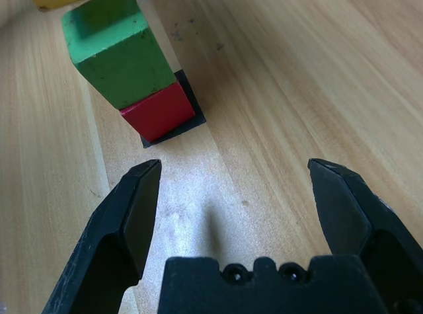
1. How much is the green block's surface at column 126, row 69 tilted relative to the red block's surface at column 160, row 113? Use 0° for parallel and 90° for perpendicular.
4°
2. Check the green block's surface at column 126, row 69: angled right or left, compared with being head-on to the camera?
right
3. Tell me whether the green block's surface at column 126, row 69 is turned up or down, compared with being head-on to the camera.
down
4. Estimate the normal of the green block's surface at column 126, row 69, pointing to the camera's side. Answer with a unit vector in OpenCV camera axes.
(0.40, 0.79, -0.47)
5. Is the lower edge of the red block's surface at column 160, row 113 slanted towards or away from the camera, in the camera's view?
away from the camera
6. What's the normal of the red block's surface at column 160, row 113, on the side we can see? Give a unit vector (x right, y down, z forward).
(0.47, 0.76, -0.46)
